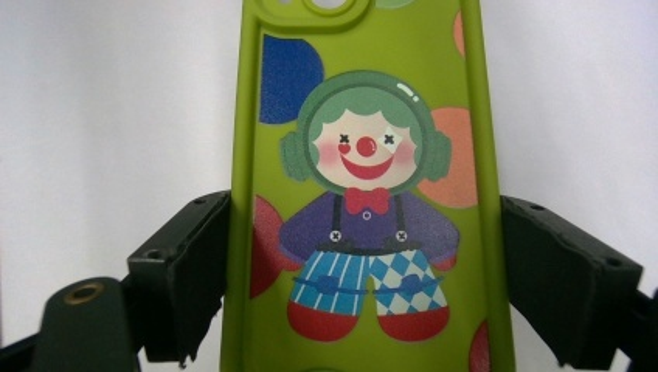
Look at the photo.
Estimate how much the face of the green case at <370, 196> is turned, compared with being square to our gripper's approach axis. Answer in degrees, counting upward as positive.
30

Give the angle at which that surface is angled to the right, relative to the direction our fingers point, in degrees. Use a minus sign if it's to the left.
0

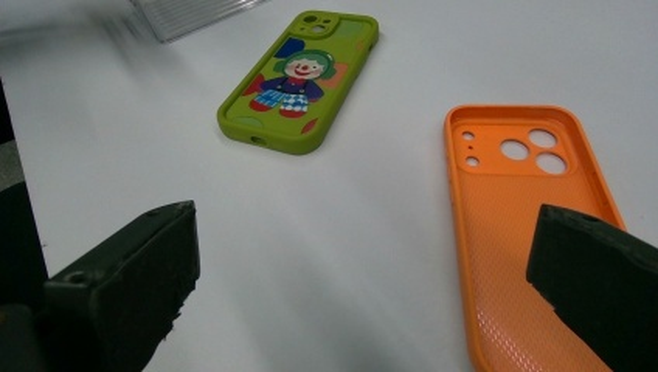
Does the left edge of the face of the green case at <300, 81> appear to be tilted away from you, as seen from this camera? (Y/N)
Y

